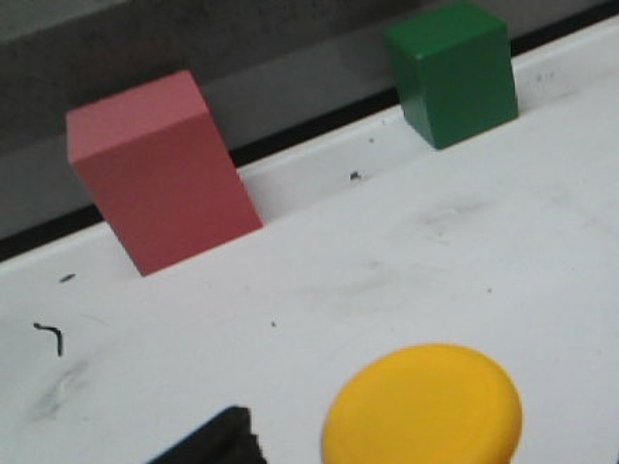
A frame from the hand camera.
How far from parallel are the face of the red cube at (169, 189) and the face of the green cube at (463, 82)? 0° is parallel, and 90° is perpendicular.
1 degree

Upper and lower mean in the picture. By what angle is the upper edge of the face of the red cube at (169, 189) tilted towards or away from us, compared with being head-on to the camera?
Towards by 24 degrees

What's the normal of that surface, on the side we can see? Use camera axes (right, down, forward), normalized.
x=0.25, y=0.45, z=-0.86

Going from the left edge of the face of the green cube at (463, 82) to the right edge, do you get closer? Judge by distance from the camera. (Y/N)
N

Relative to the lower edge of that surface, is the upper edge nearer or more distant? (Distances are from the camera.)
Nearer

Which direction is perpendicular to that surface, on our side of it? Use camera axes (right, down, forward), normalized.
x=0.23, y=0.46, z=-0.86

